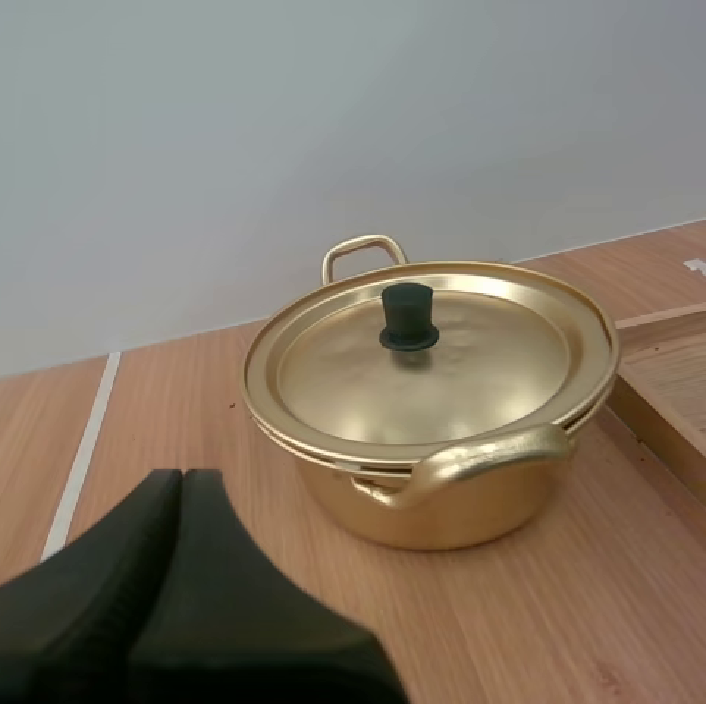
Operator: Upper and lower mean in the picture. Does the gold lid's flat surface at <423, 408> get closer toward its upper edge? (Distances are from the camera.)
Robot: no
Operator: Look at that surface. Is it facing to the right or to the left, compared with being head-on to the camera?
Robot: left
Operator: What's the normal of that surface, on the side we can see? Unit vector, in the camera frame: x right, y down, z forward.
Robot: [-0.17, -0.83, -0.54]
